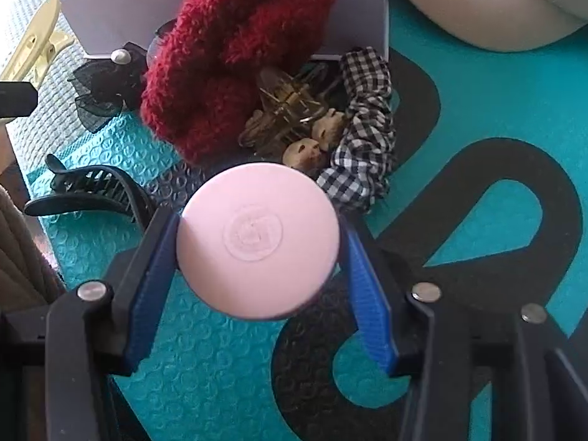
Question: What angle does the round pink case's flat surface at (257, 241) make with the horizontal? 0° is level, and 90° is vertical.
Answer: 8 degrees

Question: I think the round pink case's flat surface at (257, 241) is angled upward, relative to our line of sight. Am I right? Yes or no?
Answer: Yes

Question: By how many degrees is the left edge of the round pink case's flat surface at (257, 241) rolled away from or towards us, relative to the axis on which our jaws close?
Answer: 8 degrees away

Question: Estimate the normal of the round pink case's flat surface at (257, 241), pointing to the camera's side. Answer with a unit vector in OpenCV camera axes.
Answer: [-0.05, -0.27, -0.96]

